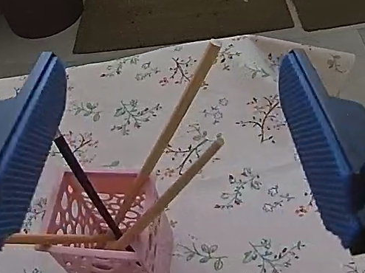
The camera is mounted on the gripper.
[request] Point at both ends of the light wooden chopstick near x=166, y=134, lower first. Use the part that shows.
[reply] x=115, y=223 and x=216, y=44
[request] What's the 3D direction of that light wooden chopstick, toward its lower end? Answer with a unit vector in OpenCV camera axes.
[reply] (-0.40, 0.70, 0.60)
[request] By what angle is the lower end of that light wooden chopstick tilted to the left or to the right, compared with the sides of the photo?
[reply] left by 30°
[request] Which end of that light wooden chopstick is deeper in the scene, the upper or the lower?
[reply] lower
